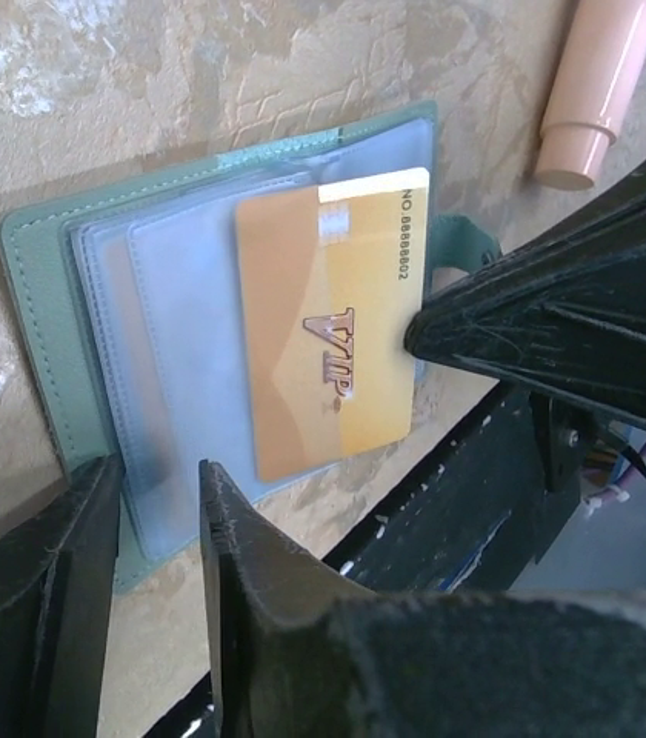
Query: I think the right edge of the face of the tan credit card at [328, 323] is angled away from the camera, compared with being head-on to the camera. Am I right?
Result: yes
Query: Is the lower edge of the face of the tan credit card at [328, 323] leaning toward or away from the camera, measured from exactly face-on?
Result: away from the camera
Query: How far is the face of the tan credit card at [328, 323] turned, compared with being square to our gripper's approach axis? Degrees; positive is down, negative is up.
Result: -23
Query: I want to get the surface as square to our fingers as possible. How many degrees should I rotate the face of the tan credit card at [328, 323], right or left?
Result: turn it 17° left
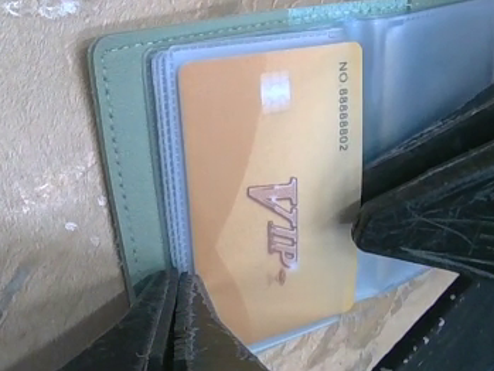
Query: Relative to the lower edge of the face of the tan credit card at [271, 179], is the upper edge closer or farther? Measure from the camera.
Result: closer
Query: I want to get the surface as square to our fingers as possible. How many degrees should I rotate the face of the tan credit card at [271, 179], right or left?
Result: turn it 24° left
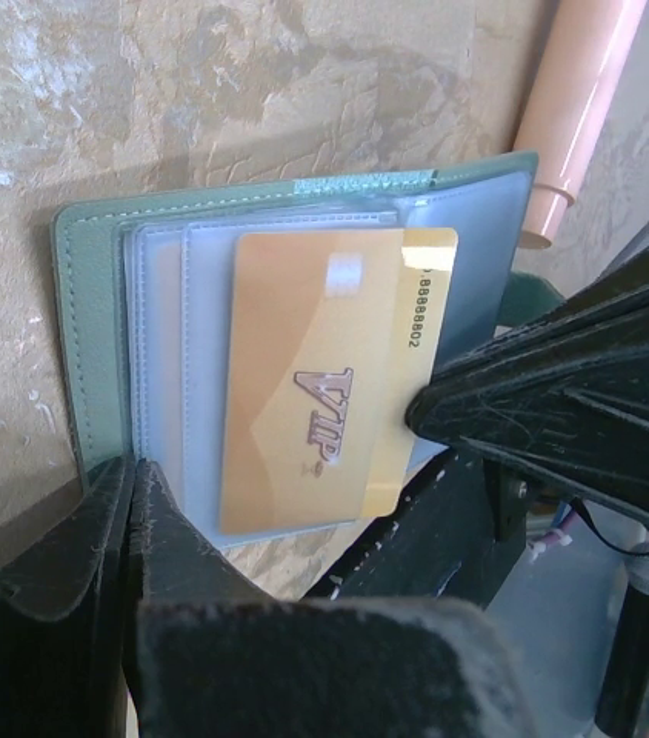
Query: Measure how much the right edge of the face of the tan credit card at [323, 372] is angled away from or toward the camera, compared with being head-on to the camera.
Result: 24° away from the camera
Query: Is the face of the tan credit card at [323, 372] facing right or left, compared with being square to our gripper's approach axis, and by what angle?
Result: 8° right
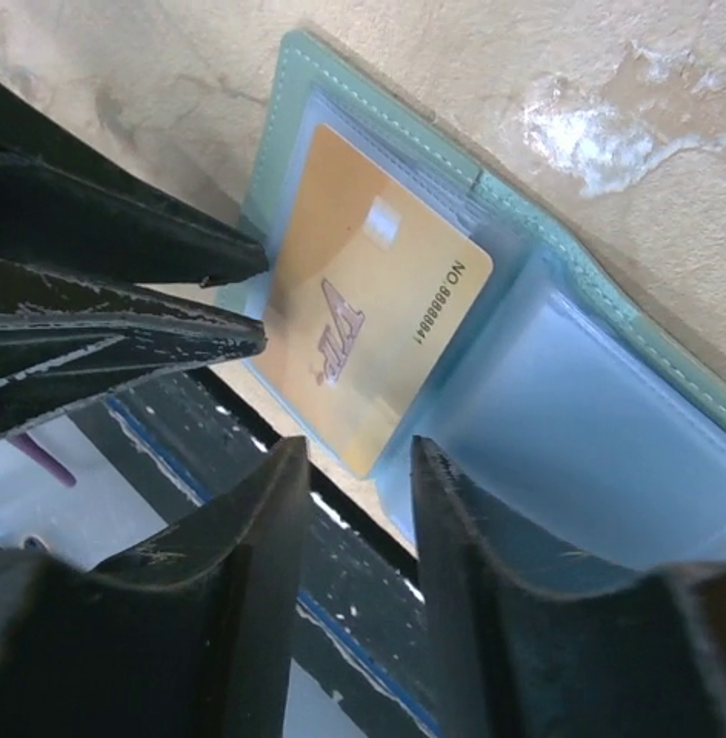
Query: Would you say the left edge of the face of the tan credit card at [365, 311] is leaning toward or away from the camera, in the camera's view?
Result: away from the camera
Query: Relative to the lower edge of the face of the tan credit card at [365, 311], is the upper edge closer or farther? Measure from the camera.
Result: closer
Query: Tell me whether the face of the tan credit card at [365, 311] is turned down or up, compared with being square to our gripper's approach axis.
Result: up
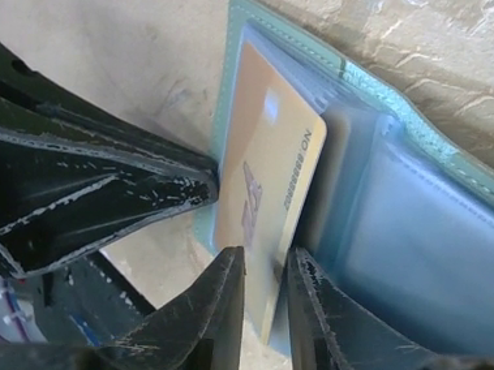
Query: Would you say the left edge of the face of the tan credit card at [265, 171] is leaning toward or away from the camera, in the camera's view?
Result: away from the camera
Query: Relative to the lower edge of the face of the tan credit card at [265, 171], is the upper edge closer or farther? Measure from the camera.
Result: closer
